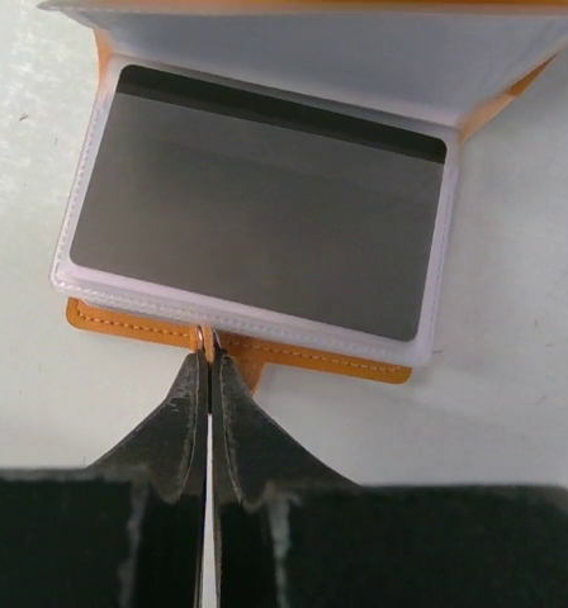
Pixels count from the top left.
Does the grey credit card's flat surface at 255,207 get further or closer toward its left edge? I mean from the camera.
Closer
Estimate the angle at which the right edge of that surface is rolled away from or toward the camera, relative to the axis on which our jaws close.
4° away
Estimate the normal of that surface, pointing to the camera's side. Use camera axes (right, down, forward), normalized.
[0.20, -0.01, -0.98]
